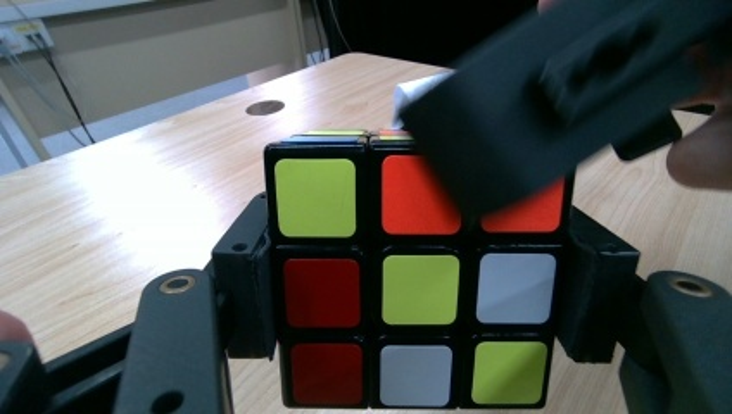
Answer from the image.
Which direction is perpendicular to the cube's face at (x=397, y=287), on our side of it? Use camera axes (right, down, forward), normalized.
(-0.05, 0.25, -0.97)
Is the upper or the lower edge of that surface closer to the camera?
The upper edge
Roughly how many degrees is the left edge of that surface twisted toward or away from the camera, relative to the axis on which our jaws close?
Away from the camera by 3 deg
